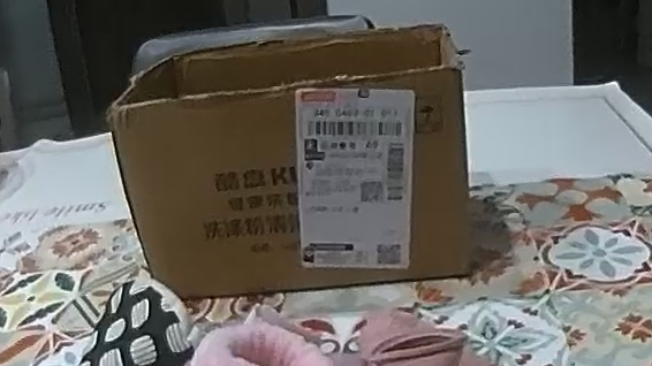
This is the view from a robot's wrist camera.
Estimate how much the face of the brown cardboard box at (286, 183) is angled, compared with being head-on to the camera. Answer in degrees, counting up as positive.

-25

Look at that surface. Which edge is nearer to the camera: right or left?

Right

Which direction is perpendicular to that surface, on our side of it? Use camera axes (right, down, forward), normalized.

[-0.08, 0.41, -0.91]

